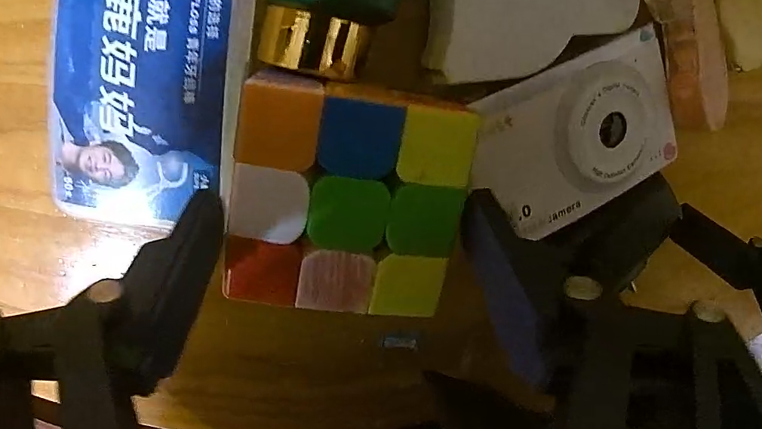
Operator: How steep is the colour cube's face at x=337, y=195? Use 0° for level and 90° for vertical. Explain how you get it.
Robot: Normal (right, down, forward): [0.13, 0.36, -0.92]
Up: [0.17, 0.36, -0.92]
Result: 2°.
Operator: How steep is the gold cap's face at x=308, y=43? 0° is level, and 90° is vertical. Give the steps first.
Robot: Normal (right, down, forward): [0.24, 0.45, -0.86]
Up: [0.17, 0.36, -0.92]
Result: 8°.
